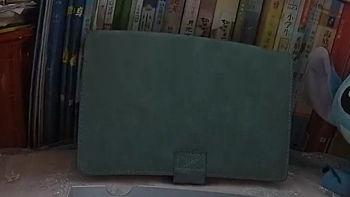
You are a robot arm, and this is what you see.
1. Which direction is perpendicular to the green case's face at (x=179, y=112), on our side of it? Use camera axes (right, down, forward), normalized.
[0.20, -0.20, -0.96]
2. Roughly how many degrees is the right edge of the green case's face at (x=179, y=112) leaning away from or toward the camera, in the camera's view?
away from the camera by 12 degrees
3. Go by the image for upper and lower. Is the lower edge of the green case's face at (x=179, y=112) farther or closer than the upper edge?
closer
